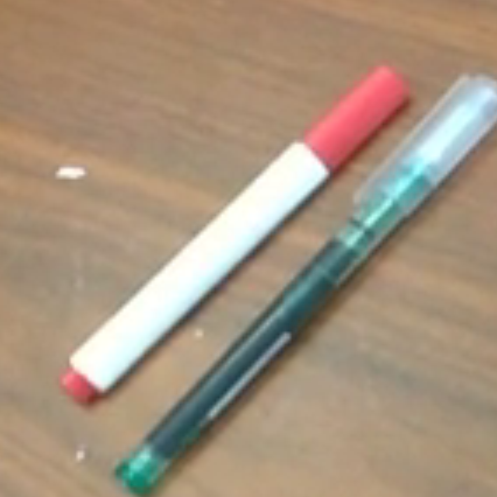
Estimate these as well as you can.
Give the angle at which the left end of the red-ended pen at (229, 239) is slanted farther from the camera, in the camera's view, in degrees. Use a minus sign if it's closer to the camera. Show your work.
Ends: left (69, 391); right (399, 76)
Axis, right to left (right, down, forward): [-0.70, 0.71, -0.09]
Result: -5
